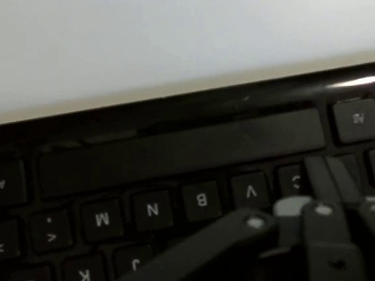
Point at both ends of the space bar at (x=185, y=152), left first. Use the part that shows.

(x=39, y=179) and (x=322, y=127)

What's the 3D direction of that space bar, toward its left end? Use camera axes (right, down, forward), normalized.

[-0.98, 0.18, -0.02]

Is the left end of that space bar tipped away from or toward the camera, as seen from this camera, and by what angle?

toward by 1 deg

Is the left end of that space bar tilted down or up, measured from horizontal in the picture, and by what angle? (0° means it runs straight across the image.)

down by 11 deg

